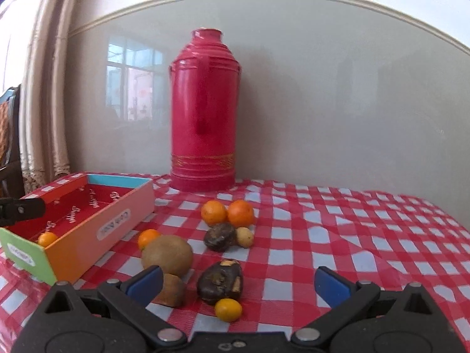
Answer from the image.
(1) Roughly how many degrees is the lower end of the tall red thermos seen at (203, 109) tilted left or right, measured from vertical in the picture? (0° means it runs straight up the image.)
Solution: left by 2°
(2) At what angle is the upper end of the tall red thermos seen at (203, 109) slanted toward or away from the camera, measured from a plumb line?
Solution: toward by 1°
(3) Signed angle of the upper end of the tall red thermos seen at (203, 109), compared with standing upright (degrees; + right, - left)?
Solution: 1
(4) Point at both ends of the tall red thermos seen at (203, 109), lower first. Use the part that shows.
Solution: (201, 191) and (207, 28)
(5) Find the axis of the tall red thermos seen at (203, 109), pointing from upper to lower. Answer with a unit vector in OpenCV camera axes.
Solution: [-0.05, 0.95, 0.29]
